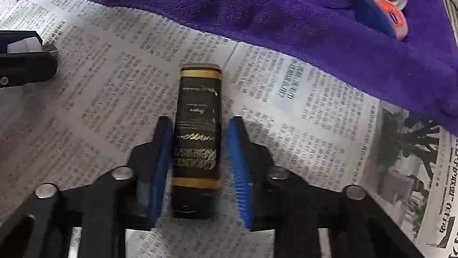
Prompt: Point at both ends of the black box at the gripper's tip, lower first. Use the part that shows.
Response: column 195, row 219 and column 200, row 63

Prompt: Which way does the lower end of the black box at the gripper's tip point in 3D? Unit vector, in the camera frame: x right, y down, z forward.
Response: [0.02, 0.96, -0.29]

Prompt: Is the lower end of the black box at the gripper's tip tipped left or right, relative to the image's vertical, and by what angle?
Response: 2 deg left

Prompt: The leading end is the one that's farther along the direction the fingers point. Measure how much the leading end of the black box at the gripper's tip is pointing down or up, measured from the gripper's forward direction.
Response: 43 deg up

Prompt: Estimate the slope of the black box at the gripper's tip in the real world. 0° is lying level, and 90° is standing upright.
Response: 1 deg

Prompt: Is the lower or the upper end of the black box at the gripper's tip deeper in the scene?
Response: Upper

